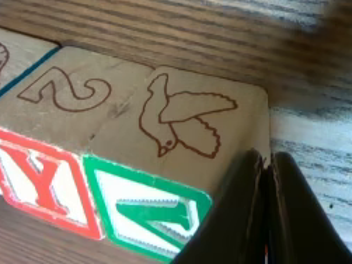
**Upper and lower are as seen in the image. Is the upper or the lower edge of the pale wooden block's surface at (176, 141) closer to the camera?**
The lower edge.

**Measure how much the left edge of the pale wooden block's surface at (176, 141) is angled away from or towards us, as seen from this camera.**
11° away from us.

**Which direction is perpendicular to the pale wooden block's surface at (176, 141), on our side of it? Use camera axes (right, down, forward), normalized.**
(-0.15, -0.68, -0.72)

